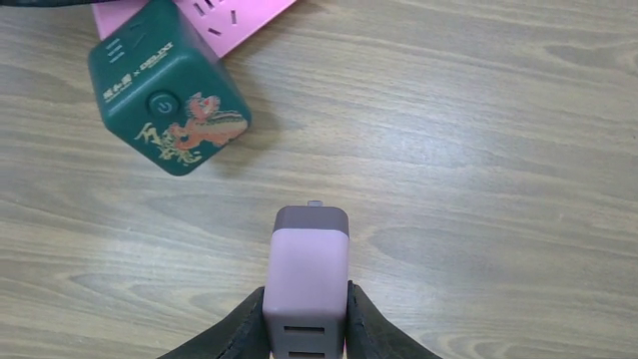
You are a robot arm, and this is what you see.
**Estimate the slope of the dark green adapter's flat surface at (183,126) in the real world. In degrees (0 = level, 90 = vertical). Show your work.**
Normal (right, down, forward): x=0.37, y=0.66, z=-0.65
Up: x=-0.01, y=0.05, z=-1.00
Result: 47°

